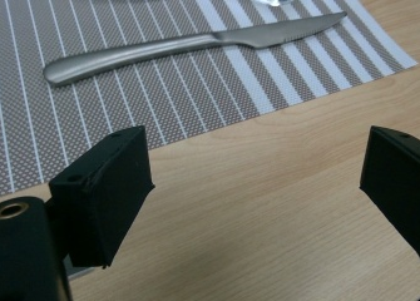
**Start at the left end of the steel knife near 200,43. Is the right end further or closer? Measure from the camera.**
Further

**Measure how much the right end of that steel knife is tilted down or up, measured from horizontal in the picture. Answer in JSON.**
{"direction": "up", "degrees": 9}

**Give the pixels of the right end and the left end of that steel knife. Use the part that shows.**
346,21 and 40,69

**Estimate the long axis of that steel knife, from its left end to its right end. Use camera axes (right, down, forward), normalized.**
[0.94, -0.27, 0.20]

